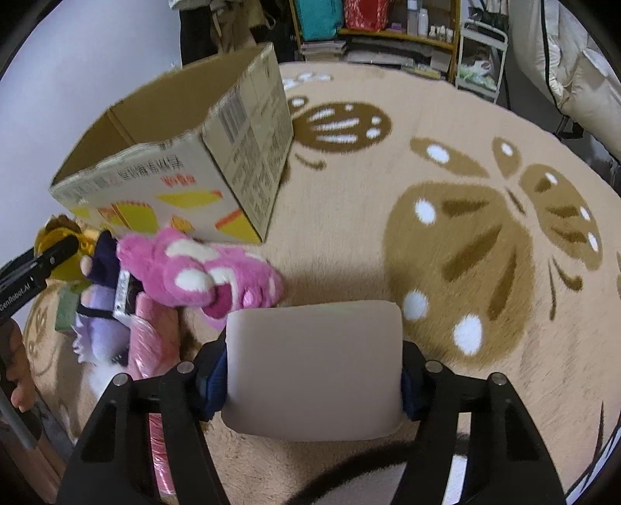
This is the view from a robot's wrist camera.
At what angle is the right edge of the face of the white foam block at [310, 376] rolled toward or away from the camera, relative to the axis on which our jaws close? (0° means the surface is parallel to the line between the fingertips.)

toward by 6 deg

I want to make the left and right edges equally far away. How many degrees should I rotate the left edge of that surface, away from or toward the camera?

turn it toward the camera by 6 deg

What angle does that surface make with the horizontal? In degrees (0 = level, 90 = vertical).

7 deg

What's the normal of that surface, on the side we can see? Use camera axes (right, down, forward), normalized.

[-0.10, -0.37, -0.92]

